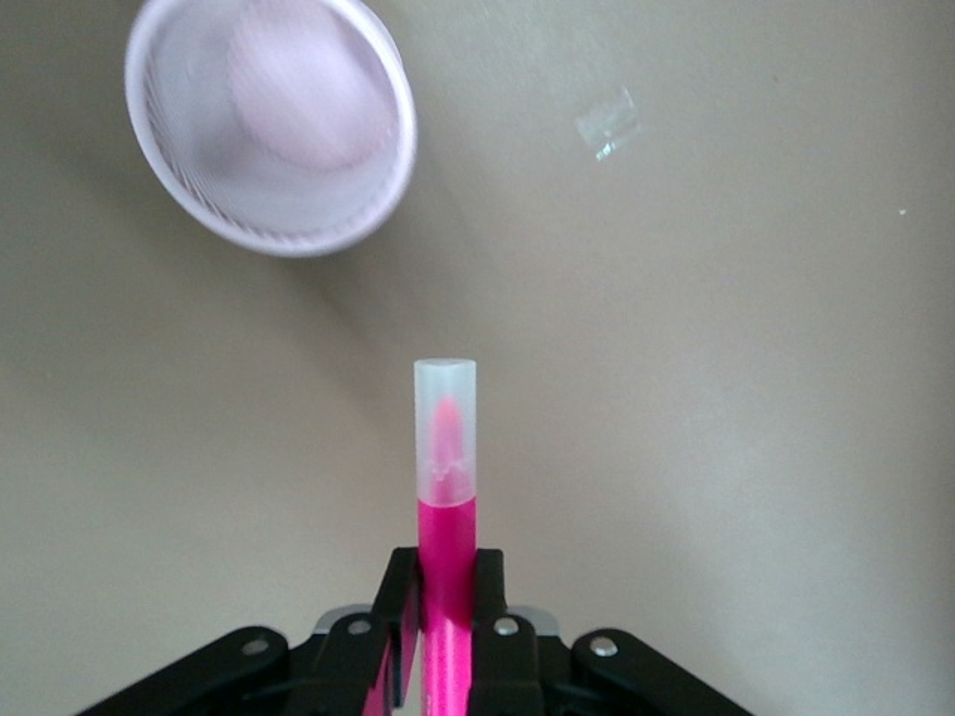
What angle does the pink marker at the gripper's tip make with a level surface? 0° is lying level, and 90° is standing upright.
32°
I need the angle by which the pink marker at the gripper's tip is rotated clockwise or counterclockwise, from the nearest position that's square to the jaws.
0°
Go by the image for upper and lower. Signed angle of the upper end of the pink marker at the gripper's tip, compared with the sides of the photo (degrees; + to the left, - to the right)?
1
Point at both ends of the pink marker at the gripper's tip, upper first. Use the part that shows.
[446, 359] and [451, 715]
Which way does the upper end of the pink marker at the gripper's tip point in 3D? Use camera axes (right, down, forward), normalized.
[-0.01, -1.00, -0.01]
